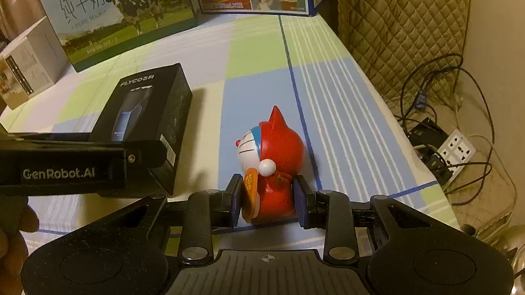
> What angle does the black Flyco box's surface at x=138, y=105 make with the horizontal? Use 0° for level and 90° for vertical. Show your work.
Normal (right, down, forward): (-0.16, -0.60, -0.79)
Up: (-0.16, -0.60, -0.79)
Result: 0°
